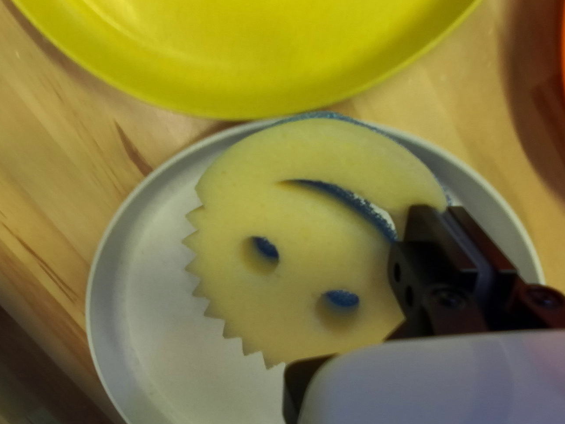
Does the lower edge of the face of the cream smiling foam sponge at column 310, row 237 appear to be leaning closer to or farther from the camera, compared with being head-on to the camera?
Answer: farther
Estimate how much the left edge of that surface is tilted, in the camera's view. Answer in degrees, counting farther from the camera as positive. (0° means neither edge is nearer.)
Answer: 3
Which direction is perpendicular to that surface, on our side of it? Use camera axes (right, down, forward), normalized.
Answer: x=-0.11, y=0.40, z=-0.91
